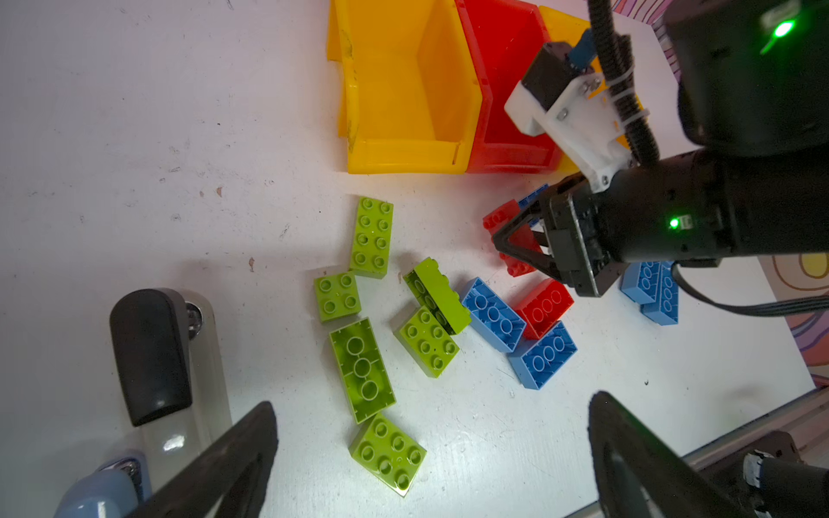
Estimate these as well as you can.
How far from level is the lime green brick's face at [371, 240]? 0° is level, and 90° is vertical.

0°.

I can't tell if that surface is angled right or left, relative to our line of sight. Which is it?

Right.

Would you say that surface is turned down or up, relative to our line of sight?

Up.

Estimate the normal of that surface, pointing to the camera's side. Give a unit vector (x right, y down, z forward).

(0.33, -0.28, -0.90)

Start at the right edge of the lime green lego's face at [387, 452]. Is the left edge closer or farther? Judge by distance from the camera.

Closer.

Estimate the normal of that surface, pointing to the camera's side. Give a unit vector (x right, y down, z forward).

(0.32, -0.30, -0.90)

